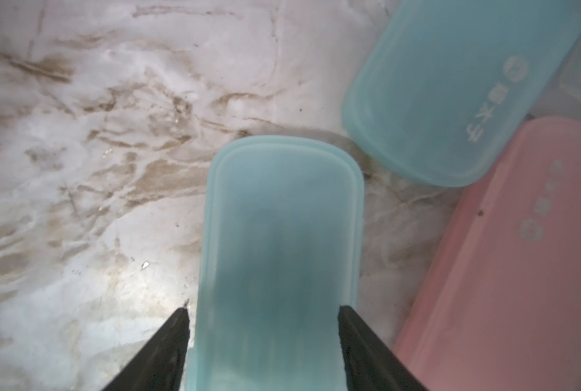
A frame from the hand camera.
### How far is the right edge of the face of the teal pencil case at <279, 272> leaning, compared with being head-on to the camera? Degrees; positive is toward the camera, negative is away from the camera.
-5

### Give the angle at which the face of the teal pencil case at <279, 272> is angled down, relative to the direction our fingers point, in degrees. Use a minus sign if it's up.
-27

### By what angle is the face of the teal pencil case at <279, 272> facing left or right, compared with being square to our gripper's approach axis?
Right by 1 degree

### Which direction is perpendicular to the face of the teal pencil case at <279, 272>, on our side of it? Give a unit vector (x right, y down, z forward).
(0.13, -0.01, -0.99)

